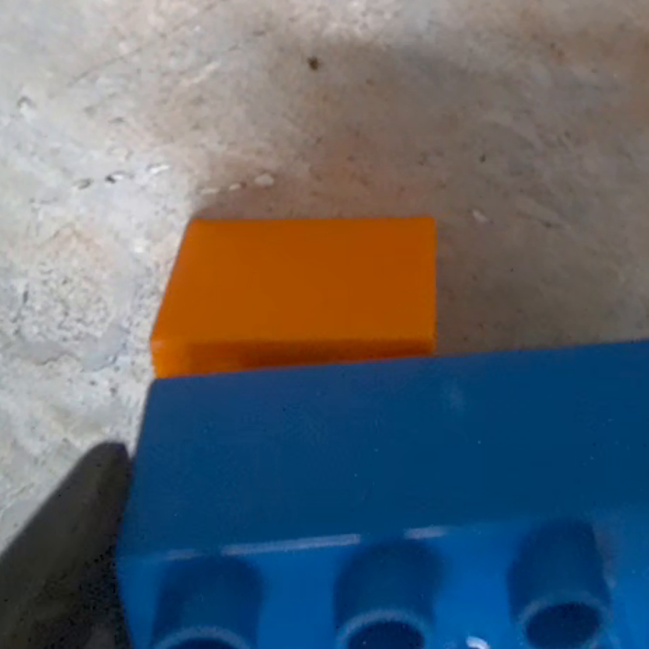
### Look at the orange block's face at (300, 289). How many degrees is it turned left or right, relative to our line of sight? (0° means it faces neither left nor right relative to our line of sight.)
5 degrees left

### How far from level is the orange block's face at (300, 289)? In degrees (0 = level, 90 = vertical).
86 degrees

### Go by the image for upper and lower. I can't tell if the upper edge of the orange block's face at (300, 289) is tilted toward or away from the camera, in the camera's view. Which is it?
away from the camera

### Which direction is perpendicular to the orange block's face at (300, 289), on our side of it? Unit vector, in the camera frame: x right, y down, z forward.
[-0.04, -0.77, -0.64]

